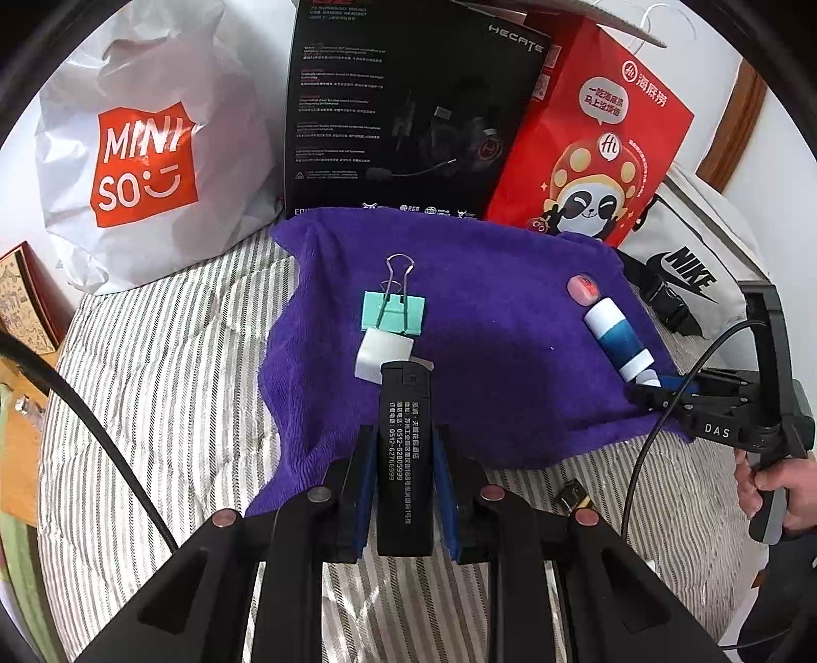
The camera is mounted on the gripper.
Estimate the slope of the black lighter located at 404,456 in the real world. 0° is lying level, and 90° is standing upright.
6°
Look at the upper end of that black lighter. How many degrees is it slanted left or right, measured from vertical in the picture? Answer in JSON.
{"direction": "right", "degrees": 2}
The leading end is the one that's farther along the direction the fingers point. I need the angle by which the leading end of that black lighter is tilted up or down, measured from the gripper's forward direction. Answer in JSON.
{"direction": "up", "degrees": 48}
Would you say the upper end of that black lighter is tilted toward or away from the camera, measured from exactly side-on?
Away
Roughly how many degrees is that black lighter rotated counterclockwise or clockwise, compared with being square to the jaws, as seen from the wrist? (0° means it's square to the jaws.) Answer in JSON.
{"direction": "clockwise", "degrees": 2}
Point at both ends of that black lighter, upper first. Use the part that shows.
407,353 and 401,557
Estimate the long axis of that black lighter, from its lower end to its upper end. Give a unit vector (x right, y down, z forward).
x=0.02, y=-0.86, z=0.52
